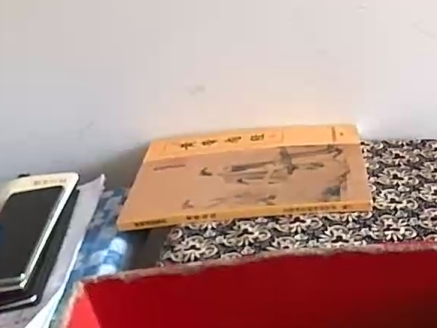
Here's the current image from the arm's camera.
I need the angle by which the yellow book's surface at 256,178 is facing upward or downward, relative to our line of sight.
59 deg up.
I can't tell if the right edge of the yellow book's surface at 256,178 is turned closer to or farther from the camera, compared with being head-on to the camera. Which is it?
Closer.
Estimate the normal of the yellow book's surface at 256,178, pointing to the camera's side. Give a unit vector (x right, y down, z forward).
x=-0.18, y=-0.86, z=-0.48
